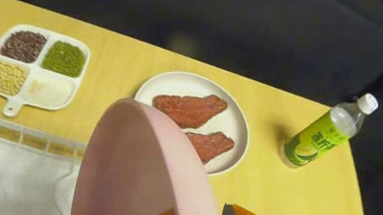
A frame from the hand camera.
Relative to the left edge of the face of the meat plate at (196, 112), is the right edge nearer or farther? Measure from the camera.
farther
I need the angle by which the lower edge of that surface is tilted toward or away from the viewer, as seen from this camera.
34° toward
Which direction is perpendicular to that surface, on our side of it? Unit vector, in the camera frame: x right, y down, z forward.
x=0.35, y=-0.53, z=-0.77
